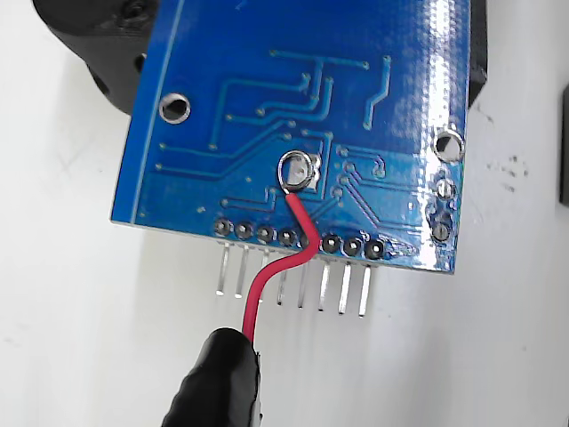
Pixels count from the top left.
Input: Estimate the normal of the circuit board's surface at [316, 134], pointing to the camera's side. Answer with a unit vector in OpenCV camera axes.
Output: (-0.05, -0.19, -0.98)
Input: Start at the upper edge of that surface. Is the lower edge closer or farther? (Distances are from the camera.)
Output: closer
